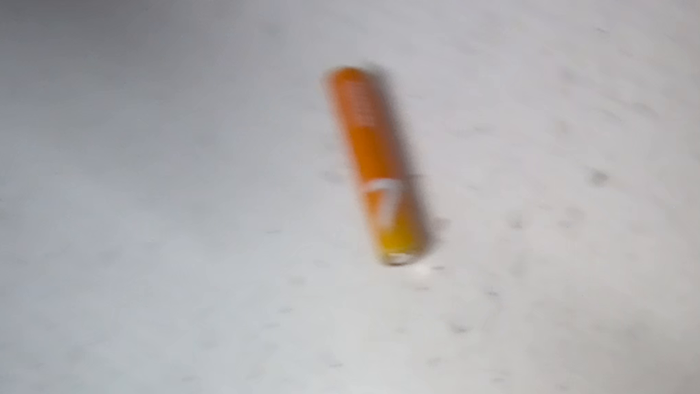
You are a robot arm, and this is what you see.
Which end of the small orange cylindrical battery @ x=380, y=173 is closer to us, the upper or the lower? the lower end
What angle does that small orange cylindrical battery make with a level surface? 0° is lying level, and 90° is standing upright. 2°
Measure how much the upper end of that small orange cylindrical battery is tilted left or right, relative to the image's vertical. 15° left
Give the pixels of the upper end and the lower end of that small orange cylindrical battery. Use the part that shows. x=351, y=66 and x=405, y=263
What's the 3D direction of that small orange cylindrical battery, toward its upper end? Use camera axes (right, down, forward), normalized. (-0.18, -0.87, 0.46)
